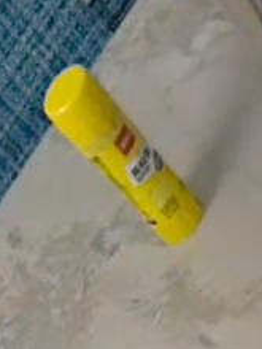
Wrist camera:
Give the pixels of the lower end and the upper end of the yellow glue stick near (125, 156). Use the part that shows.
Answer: (193, 232) and (55, 79)
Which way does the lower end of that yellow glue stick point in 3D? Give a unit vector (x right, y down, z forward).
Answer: [0.59, 0.57, 0.57]
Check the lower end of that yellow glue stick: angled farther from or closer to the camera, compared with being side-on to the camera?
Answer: Farther from the camera
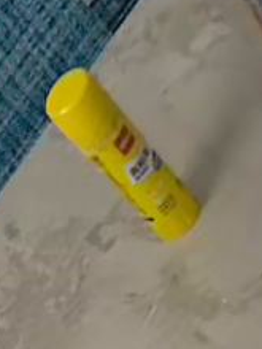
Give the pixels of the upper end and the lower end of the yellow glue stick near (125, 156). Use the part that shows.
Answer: (58, 79) and (190, 230)
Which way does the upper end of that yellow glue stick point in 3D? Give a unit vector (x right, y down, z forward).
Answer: [-0.58, -0.59, -0.56]
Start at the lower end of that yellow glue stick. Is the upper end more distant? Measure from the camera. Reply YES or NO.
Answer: NO
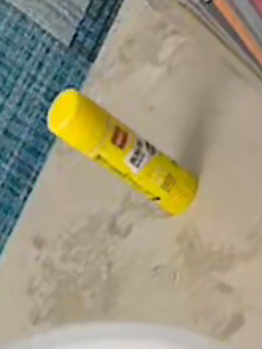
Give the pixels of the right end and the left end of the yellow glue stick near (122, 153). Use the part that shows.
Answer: (193, 203) and (51, 104)
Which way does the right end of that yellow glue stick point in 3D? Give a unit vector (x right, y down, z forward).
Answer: [0.71, 0.45, 0.54]
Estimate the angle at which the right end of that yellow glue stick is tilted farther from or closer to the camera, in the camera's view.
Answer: Farther from the camera by 32°
